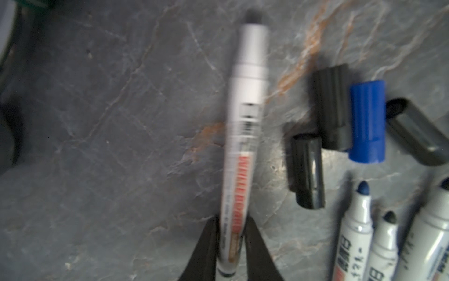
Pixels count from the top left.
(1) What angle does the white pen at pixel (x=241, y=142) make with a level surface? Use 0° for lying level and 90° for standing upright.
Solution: 6 degrees.
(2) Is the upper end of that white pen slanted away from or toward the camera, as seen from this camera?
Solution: Toward the camera.
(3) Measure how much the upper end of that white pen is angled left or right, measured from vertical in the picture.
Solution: Right by 7 degrees.
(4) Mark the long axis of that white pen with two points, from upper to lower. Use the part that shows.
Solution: (x=257, y=10) and (x=226, y=276)
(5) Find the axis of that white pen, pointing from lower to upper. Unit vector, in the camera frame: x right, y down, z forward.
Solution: (0.10, -0.98, -0.18)
